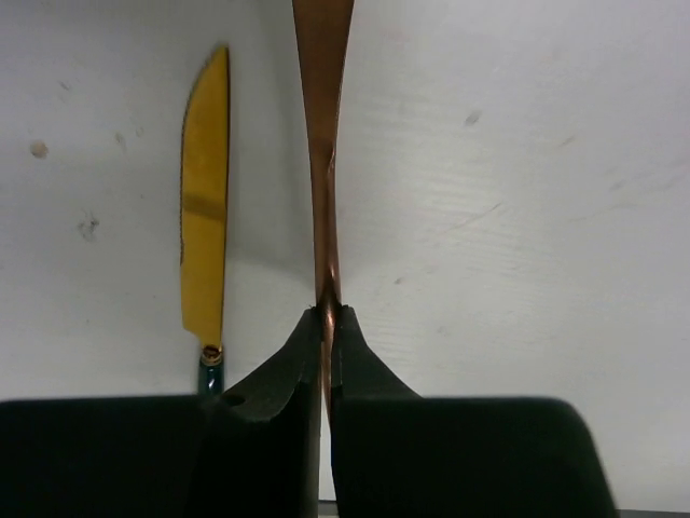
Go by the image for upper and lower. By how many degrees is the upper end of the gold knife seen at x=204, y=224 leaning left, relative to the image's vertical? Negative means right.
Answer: 0
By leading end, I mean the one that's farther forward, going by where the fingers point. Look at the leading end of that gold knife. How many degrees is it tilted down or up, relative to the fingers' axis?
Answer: 75° up
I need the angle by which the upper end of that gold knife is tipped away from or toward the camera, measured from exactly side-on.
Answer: 36° toward the camera
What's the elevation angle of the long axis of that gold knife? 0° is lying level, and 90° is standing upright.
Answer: 0°
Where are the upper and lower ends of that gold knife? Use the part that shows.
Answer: x=206, y=44 and x=205, y=394
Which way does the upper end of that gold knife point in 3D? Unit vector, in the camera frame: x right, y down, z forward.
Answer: [0.19, -0.81, -0.55]
